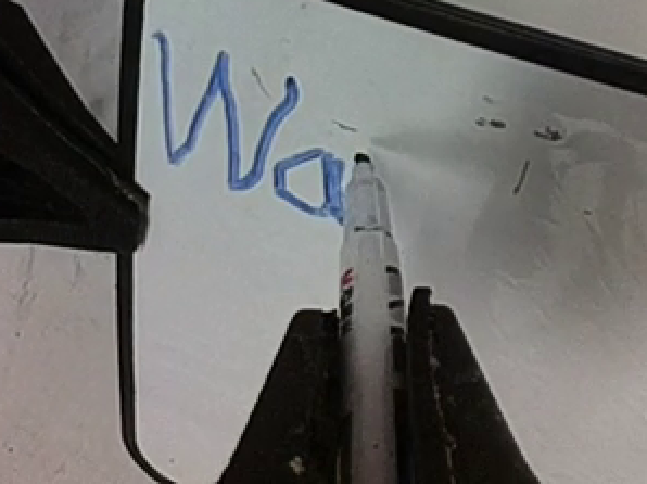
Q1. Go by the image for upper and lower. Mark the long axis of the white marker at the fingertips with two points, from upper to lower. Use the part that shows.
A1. <367, 155> and <375, 483>

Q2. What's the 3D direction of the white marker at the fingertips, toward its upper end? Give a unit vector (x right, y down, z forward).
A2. (0.05, -0.42, 0.90)

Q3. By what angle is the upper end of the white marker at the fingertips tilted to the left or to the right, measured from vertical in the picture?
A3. Left by 1 degree.

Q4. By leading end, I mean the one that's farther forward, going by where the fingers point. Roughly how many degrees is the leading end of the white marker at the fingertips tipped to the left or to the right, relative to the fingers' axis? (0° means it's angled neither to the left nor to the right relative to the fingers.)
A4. 0 degrees.

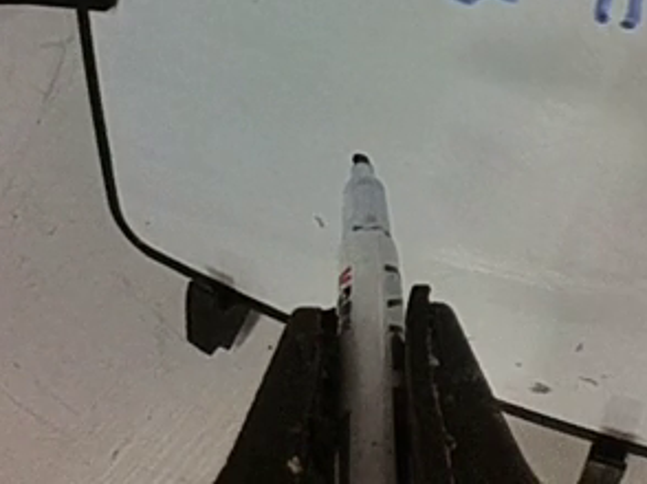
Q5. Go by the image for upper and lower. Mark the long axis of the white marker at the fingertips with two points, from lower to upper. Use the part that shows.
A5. <371, 483> and <367, 154>

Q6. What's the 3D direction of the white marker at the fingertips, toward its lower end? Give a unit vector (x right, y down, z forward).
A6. (-0.05, 0.52, -0.85)

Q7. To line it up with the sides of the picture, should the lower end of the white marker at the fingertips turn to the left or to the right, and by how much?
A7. Turn it left by 1 degree.

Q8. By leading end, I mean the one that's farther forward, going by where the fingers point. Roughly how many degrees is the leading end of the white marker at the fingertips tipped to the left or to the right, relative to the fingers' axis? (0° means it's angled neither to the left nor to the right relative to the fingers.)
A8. 0 degrees.

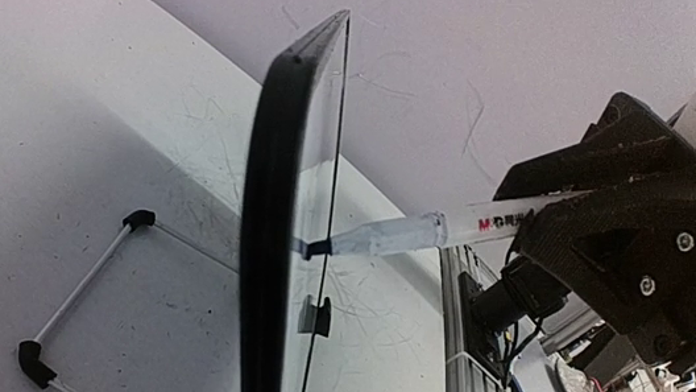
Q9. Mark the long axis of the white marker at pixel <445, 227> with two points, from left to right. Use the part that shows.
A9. <304, 255> and <585, 199>

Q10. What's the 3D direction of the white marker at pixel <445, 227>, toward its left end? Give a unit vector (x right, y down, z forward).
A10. (-0.97, 0.19, -0.15)

